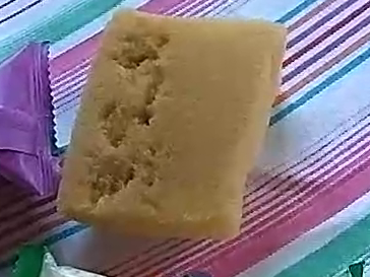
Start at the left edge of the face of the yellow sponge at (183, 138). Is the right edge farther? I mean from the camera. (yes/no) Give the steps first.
Normal (right, down, forward): (-0.25, -0.33, -0.91)
Result: no

